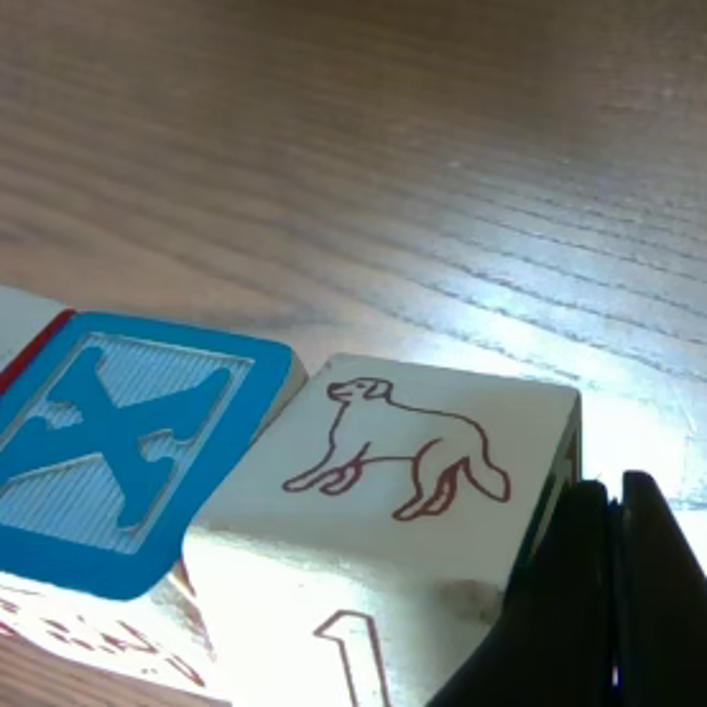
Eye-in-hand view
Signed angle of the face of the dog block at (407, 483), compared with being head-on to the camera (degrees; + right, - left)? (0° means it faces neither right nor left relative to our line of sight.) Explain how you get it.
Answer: Normal (right, down, forward): [-0.14, -0.81, -0.58]
Result: -10
